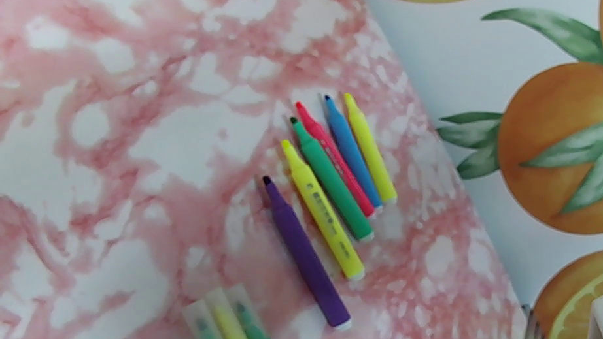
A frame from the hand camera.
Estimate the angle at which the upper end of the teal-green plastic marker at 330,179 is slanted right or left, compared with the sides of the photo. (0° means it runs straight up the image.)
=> left by 32°
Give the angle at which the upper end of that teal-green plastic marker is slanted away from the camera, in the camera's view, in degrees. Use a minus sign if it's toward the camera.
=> -5
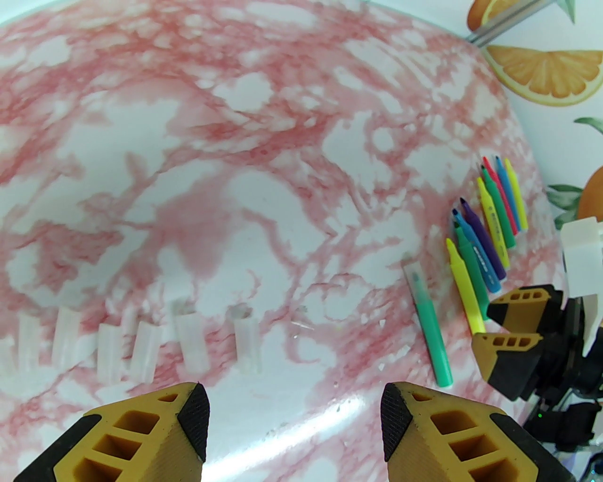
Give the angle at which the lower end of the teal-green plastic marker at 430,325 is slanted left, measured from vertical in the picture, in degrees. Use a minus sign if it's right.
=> -16
